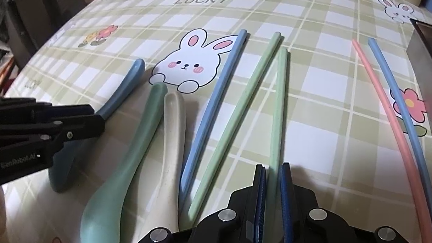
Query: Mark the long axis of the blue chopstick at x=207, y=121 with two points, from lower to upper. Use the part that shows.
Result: x=176, y=215 and x=246, y=30
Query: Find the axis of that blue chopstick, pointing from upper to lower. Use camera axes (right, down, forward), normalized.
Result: x=-0.29, y=0.81, z=-0.50
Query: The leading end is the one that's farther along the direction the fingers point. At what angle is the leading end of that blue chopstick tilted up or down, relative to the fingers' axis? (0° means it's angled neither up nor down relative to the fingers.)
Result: 41° up.
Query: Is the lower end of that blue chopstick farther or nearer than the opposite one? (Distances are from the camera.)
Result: Nearer.
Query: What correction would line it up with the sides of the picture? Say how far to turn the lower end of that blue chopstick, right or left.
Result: Turn it 21° right.
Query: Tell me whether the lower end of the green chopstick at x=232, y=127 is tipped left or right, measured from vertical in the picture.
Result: Left.
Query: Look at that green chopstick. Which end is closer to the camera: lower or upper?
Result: The lower end.
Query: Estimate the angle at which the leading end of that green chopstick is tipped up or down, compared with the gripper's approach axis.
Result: 41° up.
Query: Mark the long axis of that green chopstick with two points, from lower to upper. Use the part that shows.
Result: x=189, y=224 and x=280, y=32
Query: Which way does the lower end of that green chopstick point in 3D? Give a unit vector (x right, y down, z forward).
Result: x=-0.42, y=0.79, z=-0.45
